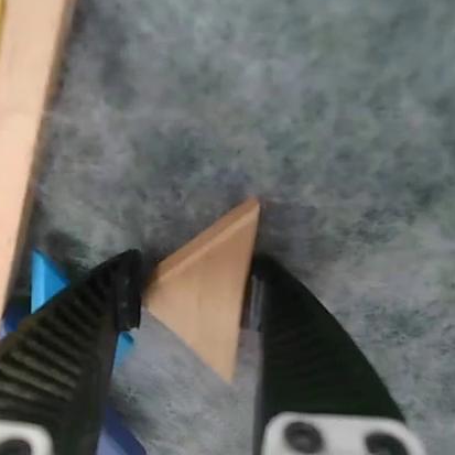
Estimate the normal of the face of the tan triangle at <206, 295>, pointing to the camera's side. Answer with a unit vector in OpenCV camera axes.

(-0.10, 0.43, -0.90)

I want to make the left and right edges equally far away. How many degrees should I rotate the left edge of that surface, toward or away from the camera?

Turn it toward the camera by 10 deg

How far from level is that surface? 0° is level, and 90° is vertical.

11 deg

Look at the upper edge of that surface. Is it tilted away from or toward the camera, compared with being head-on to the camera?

Toward

